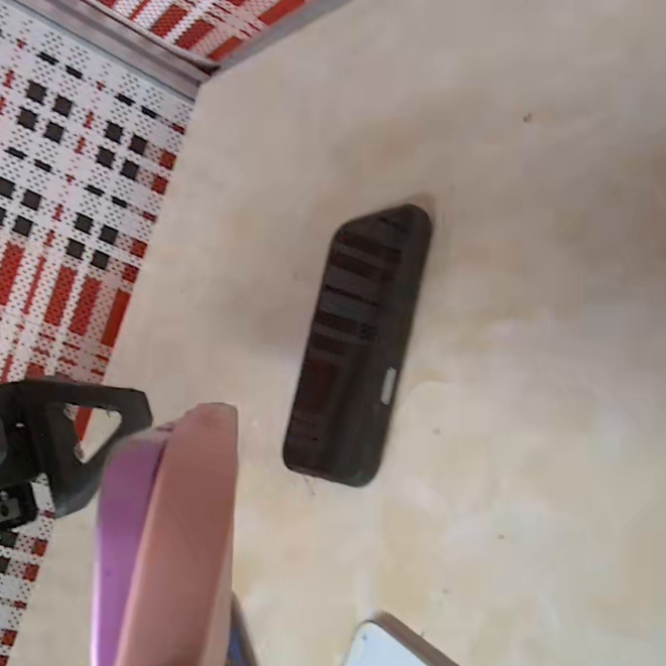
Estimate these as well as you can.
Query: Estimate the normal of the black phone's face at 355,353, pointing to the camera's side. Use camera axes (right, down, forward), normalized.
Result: (-0.73, -0.30, -0.62)
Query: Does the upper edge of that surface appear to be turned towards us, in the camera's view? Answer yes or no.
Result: no
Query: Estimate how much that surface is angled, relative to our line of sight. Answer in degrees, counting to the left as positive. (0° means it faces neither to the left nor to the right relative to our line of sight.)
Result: 48
